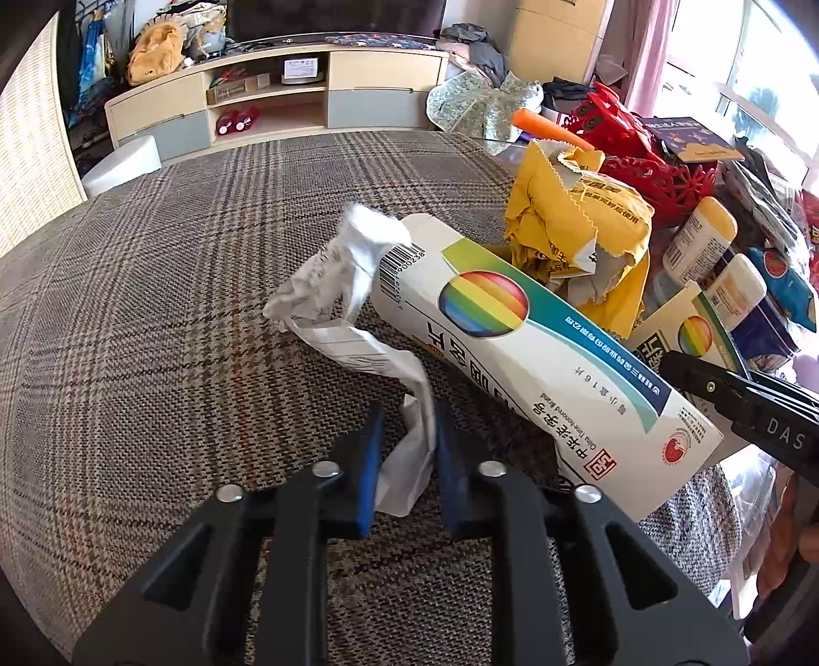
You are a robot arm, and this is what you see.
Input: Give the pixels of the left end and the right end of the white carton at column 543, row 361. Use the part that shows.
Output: column 383, row 245 and column 688, row 485
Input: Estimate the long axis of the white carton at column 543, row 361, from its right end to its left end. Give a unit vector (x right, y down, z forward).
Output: [-0.65, -0.57, 0.50]
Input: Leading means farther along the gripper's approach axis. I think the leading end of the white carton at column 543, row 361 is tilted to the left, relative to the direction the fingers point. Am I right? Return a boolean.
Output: True
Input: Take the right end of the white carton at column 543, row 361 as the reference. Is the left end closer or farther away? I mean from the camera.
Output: Farther away
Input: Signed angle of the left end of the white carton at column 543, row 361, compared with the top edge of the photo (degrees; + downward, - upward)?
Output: -38
